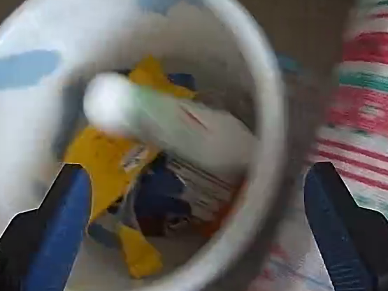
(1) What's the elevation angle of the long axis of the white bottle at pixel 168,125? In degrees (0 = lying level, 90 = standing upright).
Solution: 19°.
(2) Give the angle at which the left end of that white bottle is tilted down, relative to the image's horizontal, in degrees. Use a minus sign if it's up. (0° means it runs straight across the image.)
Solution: -21
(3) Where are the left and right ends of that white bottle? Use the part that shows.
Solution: 85,92 and 251,156
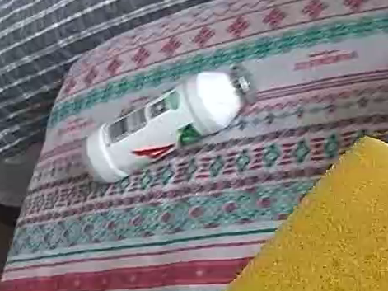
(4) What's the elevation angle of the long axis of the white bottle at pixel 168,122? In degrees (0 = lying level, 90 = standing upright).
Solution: 3°.
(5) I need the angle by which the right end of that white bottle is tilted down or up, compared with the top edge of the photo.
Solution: 27° up.
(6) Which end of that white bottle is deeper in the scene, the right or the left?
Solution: The left end.
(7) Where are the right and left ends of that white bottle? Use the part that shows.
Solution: 252,82 and 86,166
